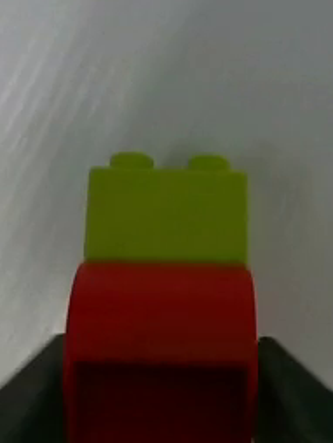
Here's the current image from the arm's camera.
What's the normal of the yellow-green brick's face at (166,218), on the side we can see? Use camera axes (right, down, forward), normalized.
x=-0.01, y=-0.28, z=-0.96
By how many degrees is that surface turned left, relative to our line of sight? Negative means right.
1
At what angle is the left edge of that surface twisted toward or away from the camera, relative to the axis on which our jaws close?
Away from the camera by 1°
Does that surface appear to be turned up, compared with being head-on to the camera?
Yes
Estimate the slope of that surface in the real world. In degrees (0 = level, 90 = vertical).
26°
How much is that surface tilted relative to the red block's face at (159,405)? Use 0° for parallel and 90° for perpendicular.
34°
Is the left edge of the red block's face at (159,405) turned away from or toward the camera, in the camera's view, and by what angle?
Away from the camera by 3°
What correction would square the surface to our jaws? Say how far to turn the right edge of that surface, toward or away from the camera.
Turn it away from the camera by 2°
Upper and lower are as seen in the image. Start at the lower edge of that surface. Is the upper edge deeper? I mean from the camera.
No
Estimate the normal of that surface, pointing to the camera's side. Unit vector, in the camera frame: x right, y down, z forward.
x=-0.04, y=0.30, z=-0.95
